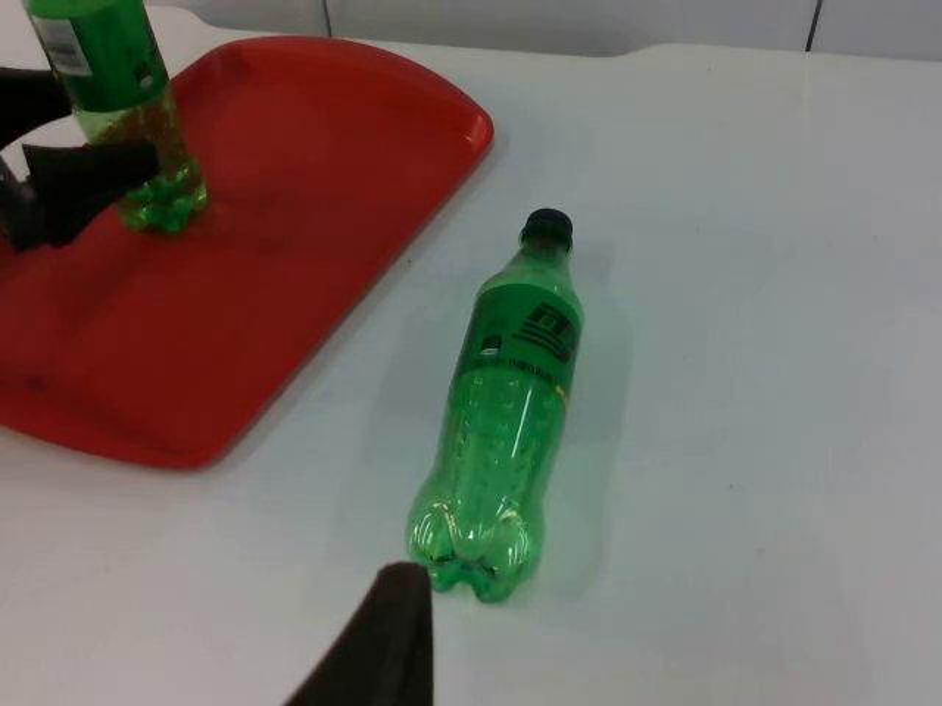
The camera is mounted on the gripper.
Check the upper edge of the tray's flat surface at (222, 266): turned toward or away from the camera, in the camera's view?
away from the camera
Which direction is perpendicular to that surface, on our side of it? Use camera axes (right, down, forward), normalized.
(-0.05, -0.66, -0.75)
